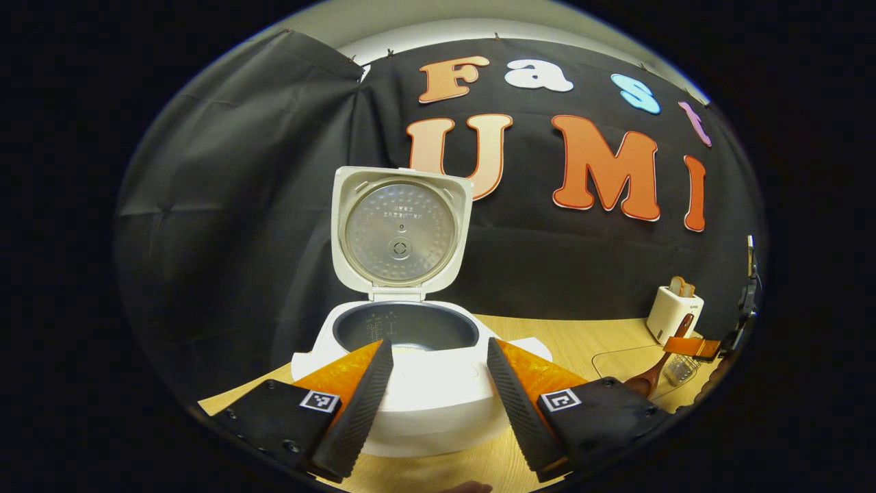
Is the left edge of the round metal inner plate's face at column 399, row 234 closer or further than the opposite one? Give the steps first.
Normal (right, down, forward): (0.30, 0.30, -0.90)
Result: closer
